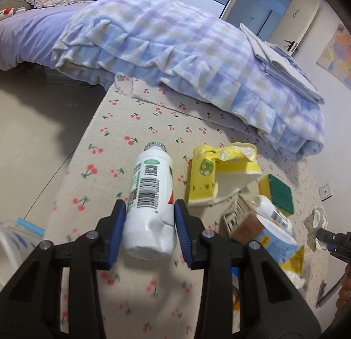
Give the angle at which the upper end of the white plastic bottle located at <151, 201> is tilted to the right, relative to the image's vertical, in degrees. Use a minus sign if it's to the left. 6
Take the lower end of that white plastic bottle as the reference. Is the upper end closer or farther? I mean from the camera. farther
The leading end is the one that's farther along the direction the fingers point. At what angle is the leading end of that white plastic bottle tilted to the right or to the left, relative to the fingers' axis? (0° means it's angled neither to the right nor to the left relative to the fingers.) right by 6 degrees
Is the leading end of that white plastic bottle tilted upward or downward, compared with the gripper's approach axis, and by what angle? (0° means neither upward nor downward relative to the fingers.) up by 29 degrees
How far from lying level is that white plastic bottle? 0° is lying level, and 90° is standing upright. 12 degrees
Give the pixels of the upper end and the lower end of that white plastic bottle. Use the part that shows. <157, 141> and <145, 259>
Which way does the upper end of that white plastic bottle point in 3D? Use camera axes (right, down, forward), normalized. [-0.02, -0.72, 0.69]
